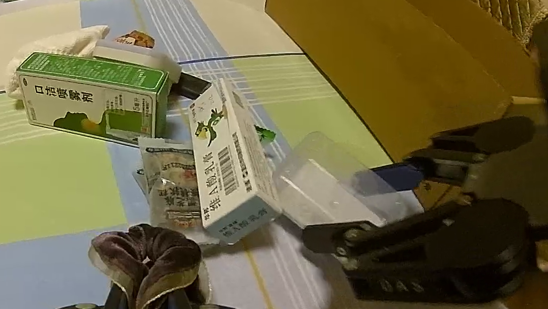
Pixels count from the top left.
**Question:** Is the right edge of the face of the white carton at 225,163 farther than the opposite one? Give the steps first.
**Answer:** Normal (right, down, forward): [-0.55, -0.52, -0.65]
Result: No.

